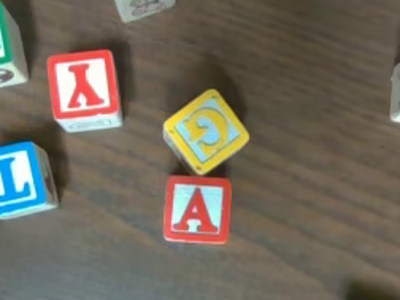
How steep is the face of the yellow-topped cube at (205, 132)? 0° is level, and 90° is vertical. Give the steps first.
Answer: Normal (right, down, forward): [0.07, -0.15, -0.99]
Up: [0.07, -0.16, -0.98]
Result: 1°
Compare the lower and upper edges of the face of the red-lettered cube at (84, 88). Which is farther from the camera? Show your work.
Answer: Normal (right, down, forward): [0.06, -0.14, -0.99]
Result: the upper edge
